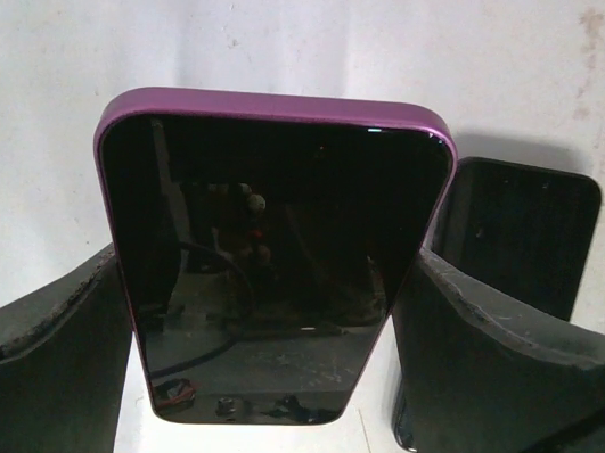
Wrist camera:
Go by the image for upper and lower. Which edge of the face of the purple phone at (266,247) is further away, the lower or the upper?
lower
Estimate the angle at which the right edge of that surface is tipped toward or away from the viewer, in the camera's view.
away by 1°
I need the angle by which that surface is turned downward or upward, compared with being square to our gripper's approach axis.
up by 11°
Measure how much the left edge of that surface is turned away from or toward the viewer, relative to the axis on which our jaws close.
toward by 1°
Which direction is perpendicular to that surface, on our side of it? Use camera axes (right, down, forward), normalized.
(0.06, 0.70, -0.71)
